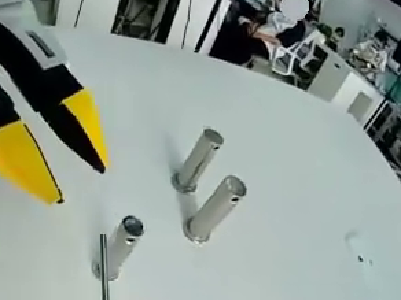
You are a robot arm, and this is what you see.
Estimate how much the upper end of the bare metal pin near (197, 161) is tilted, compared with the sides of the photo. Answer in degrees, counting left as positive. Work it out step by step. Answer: Ends: upper (216, 131); lower (178, 191)
Result: -32
